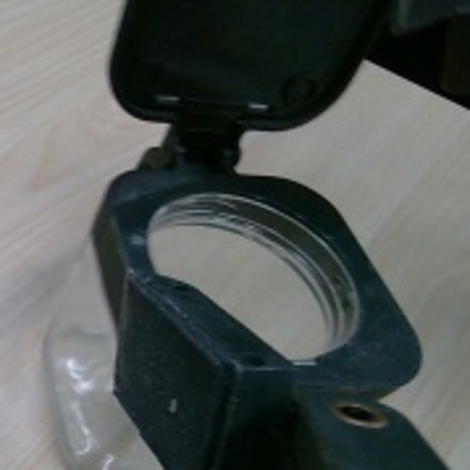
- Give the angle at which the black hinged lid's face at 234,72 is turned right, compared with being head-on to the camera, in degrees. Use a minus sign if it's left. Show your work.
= Normal (right, down, forward): (0.40, 0.52, -0.76)
Result: 25
